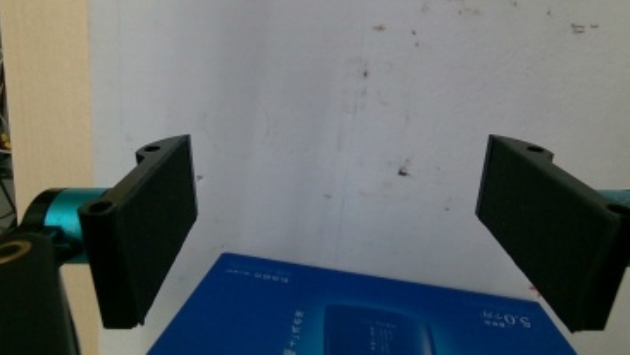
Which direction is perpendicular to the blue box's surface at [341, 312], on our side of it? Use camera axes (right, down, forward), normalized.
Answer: x=0.11, y=-0.95, z=-0.29
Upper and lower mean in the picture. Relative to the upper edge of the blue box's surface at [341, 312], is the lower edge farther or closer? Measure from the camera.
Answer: Closer
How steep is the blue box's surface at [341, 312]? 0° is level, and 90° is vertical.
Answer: 89°
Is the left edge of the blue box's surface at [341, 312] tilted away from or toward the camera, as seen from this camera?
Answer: Toward
